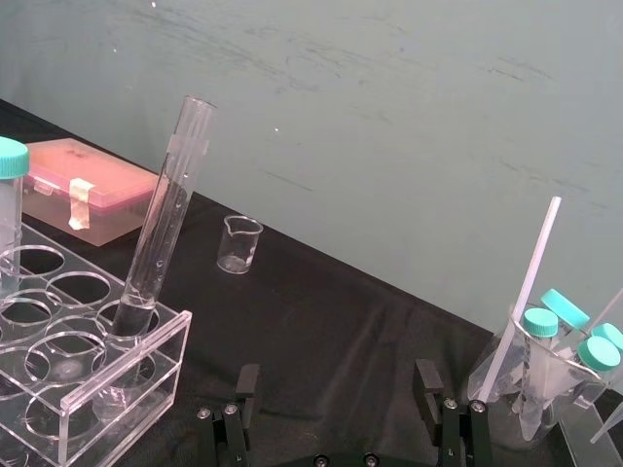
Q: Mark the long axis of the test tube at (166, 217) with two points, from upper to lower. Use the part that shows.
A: (204, 101) and (127, 337)
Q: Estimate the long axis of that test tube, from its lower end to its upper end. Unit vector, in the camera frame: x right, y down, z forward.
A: x=0.36, y=-0.92, z=-0.16
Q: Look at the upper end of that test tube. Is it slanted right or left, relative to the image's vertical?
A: right
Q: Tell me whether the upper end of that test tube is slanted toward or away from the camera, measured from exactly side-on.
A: toward
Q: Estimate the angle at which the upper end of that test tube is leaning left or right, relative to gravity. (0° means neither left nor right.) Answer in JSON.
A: {"direction": "right", "degrees": 8}
